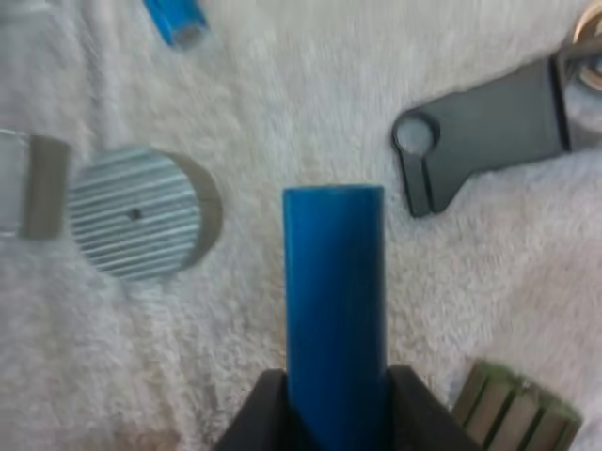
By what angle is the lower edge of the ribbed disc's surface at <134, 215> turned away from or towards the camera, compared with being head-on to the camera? 6° away.
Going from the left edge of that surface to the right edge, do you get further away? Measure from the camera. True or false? False.
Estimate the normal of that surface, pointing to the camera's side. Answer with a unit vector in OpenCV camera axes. (-0.14, 0.11, -0.98)
